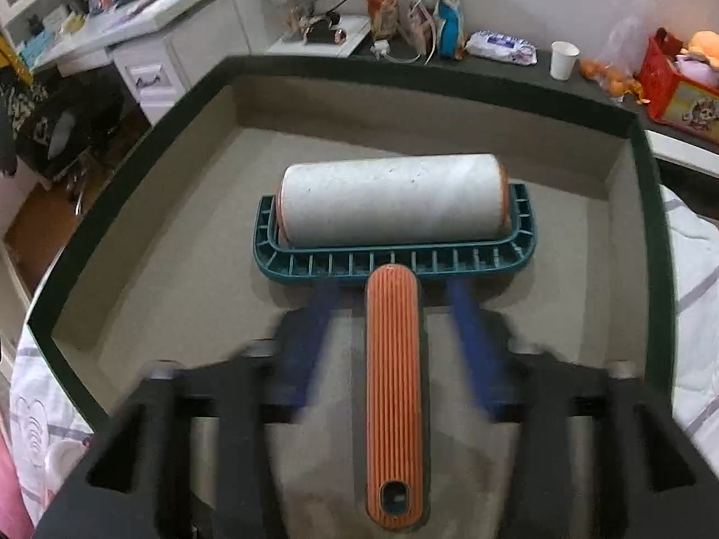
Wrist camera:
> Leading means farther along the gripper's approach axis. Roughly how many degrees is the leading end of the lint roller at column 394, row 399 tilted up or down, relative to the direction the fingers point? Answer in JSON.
{"direction": "up", "degrees": 42}
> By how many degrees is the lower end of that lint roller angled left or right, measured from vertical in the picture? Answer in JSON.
{"direction": "right", "degrees": 1}
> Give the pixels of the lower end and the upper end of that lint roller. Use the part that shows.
column 396, row 530 and column 393, row 264
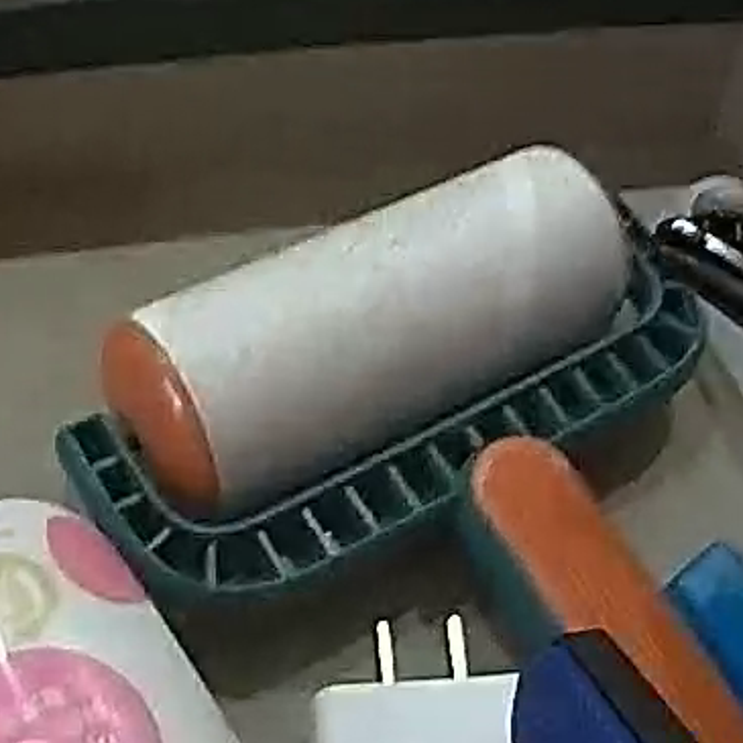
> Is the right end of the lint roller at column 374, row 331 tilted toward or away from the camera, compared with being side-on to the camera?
Away
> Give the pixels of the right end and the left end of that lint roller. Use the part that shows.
column 618, row 207 and column 126, row 449
